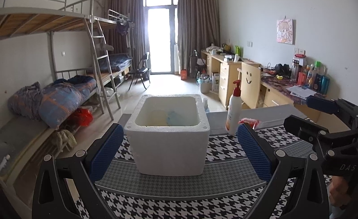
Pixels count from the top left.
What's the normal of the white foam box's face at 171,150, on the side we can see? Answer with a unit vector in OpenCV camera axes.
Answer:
x=-0.01, y=0.50, z=-0.87
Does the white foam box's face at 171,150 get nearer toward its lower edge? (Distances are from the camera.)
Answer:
No.
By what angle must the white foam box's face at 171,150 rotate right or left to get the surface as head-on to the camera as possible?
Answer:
Turn it 4° right.
